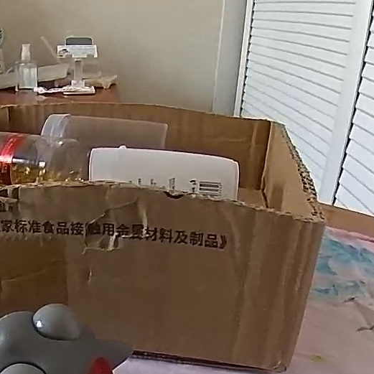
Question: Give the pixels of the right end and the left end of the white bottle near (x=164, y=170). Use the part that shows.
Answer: (x=239, y=182) and (x=89, y=161)

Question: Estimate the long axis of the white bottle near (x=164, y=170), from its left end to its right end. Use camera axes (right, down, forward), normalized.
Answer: [0.98, 0.15, -0.12]

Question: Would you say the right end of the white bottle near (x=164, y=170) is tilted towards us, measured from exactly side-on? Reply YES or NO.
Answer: YES

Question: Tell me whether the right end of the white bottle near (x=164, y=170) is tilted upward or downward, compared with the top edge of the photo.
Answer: down

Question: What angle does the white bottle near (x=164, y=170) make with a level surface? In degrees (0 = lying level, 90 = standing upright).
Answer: 1°

